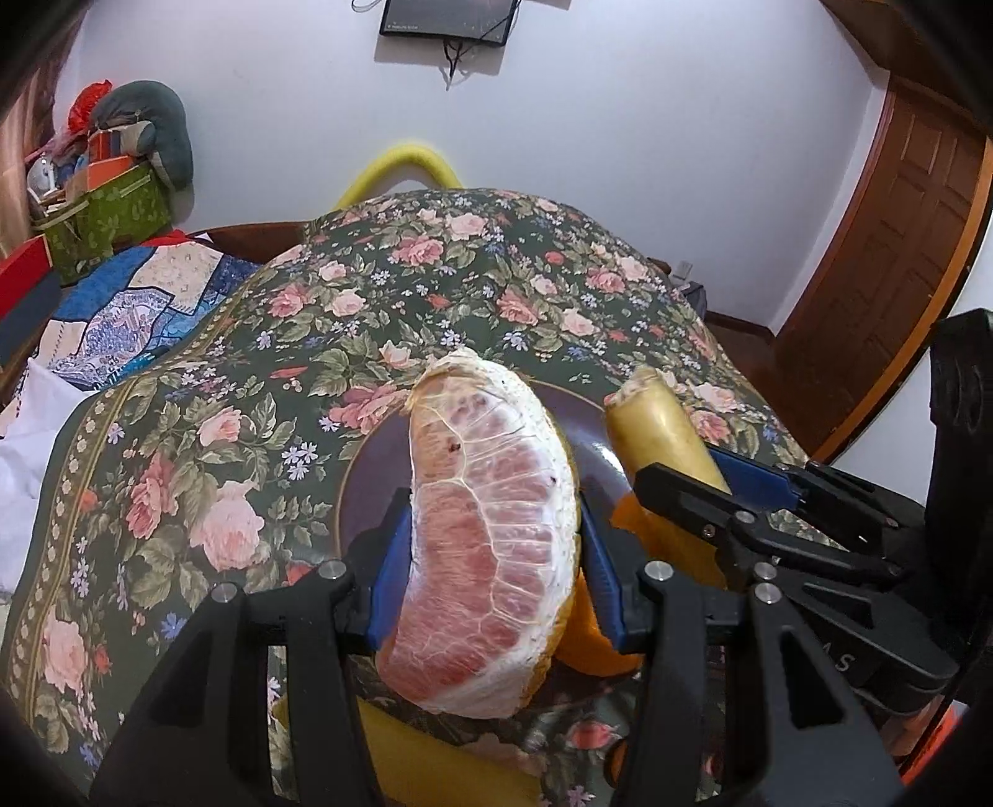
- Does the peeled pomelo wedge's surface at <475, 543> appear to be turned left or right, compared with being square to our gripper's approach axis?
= left
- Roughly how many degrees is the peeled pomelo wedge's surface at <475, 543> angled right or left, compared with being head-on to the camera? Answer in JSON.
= {"direction": "left", "degrees": 21}
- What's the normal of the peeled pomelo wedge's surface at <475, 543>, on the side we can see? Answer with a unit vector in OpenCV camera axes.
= [-0.30, -0.35, -0.89]
